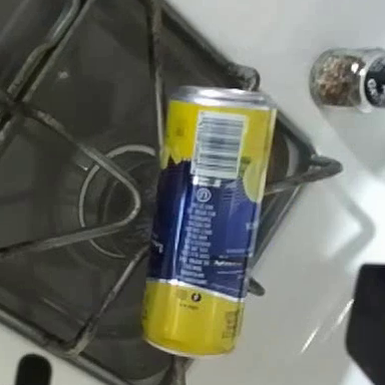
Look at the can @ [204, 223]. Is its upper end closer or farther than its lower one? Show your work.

Ends: upper [216, 88]; lower [192, 357]
Axis, lower to upper (right, down, forward): x=0.08, y=-0.99, z=-0.13
Result: Closer

